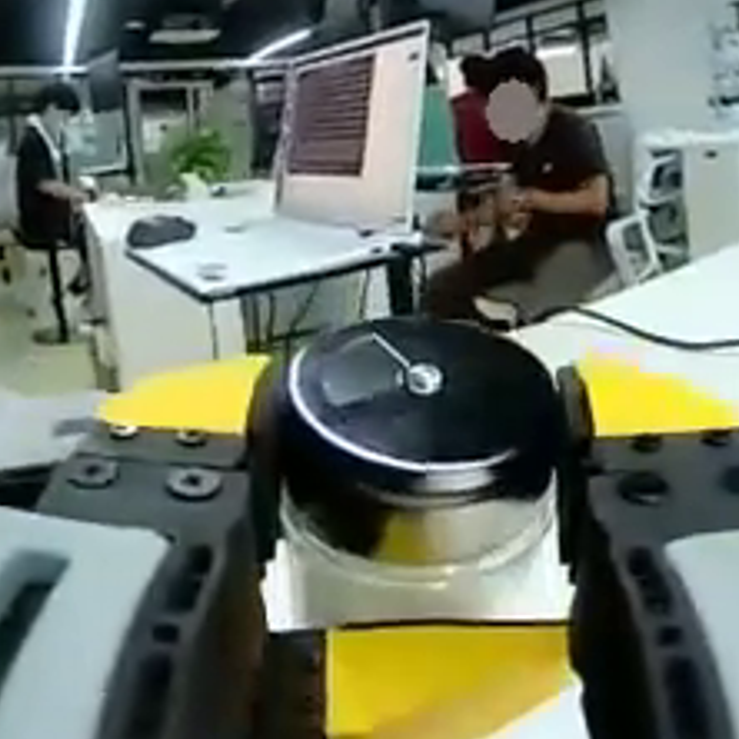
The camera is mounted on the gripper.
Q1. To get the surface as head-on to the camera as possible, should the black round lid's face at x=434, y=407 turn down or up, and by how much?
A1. turn it 46 degrees down

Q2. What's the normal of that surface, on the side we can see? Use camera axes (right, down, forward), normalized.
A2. [0.05, -0.75, -0.66]

